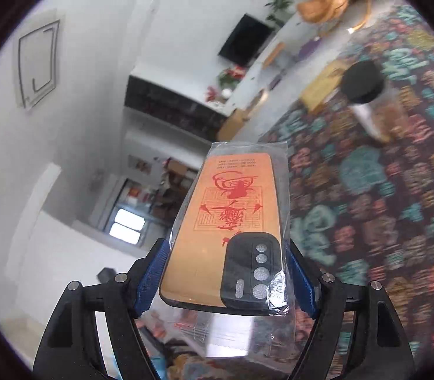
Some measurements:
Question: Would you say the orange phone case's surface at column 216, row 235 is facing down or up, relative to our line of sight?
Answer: Up.

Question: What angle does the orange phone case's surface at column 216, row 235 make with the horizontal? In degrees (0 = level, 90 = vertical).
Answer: 54°.

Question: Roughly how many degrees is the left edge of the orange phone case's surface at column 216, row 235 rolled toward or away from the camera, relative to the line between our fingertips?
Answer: Away from the camera by 8°.

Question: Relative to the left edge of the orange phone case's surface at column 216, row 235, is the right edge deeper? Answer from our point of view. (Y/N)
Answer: N

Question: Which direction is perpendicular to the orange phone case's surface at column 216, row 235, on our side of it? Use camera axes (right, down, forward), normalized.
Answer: x=-0.15, y=-0.72, z=-0.68

